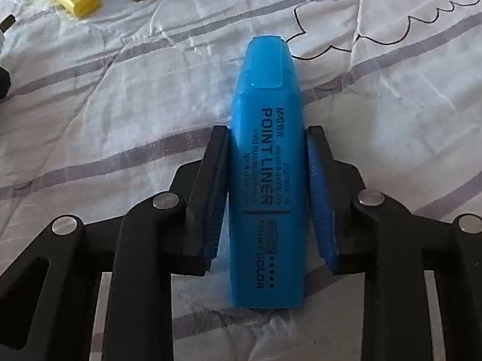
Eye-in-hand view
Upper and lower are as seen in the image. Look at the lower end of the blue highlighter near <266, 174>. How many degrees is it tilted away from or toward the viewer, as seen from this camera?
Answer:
toward the viewer by 13°
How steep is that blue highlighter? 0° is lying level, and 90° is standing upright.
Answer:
11°
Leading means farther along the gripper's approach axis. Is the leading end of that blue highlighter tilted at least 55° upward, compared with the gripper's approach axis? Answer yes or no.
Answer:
no
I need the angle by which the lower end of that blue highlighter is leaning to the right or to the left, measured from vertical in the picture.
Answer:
0°
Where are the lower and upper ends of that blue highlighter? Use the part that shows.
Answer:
<266, 309> and <265, 35>
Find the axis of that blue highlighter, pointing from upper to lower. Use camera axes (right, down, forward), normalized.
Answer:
(-0.02, 0.98, -0.17)
